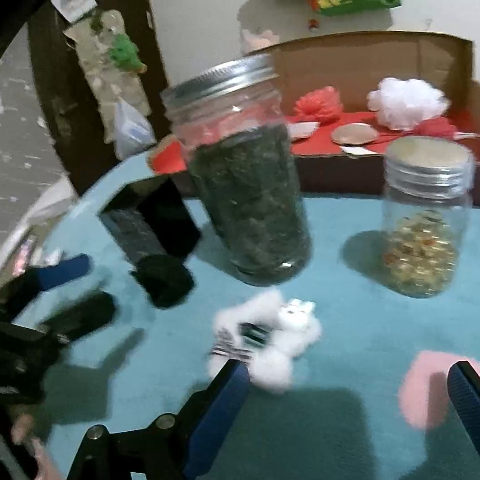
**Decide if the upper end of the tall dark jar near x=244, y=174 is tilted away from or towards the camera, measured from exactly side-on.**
towards

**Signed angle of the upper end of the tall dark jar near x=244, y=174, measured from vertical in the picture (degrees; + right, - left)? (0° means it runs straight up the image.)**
-18

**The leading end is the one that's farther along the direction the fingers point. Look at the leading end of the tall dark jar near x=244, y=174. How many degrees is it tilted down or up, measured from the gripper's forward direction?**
55° down

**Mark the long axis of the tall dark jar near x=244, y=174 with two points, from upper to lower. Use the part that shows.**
x=213, y=67 and x=282, y=281

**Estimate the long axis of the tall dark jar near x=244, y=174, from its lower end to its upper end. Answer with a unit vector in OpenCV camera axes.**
x=-0.35, y=-0.76, z=-0.55

